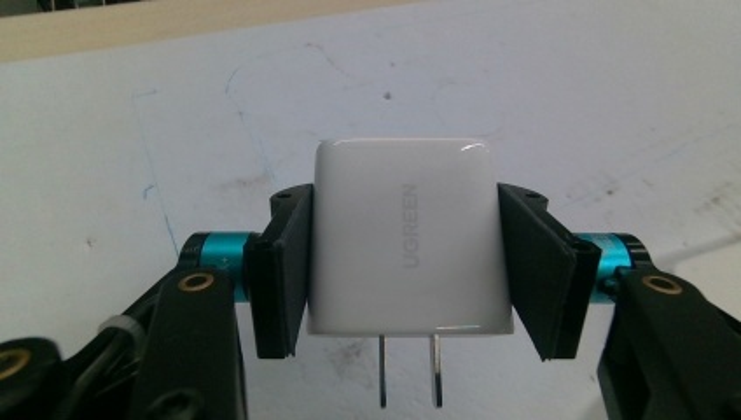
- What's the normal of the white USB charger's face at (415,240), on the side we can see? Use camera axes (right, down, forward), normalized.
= x=-0.01, y=-0.30, z=-0.95
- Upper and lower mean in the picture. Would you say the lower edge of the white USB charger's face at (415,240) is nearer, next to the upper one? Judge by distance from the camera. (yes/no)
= Yes.
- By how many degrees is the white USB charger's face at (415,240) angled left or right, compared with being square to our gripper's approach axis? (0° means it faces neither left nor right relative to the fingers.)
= Left by 1 deg.
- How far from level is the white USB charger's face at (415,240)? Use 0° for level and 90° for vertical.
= 18 deg.
